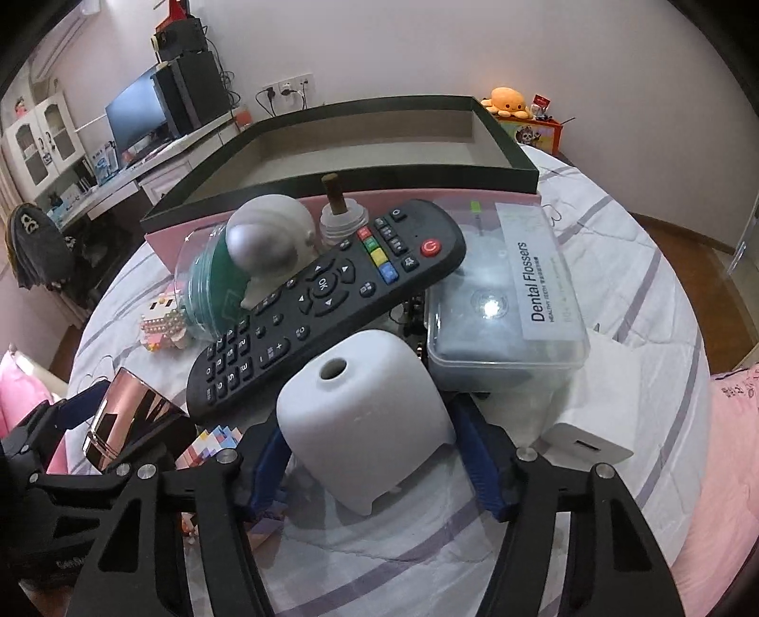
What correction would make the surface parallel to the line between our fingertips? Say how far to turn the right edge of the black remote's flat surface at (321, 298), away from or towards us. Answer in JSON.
{"turn": "away", "degrees": 26}

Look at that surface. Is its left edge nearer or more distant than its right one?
more distant

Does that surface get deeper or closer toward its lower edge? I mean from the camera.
closer

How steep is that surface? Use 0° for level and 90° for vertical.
19°

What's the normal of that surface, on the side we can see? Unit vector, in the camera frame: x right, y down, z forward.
(-0.43, -0.51, -0.75)

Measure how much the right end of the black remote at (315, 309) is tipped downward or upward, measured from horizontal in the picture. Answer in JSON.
{"direction": "up", "degrees": 35}

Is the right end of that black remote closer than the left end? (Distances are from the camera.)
yes

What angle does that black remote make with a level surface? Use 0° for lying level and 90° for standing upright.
19°

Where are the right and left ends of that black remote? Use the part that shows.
(453, 219) and (183, 407)

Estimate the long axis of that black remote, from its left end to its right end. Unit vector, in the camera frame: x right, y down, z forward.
(0.84, -0.54, -0.12)

